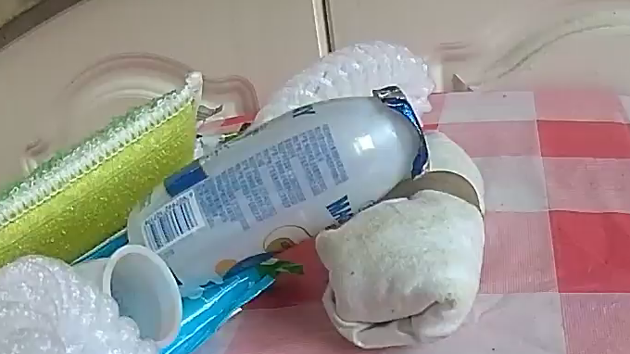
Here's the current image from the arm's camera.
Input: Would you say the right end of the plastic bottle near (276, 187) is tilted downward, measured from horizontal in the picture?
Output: Nope
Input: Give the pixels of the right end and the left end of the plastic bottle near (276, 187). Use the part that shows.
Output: (420, 125) and (141, 264)
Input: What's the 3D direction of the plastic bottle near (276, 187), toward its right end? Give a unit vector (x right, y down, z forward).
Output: [0.91, -0.41, 0.00]
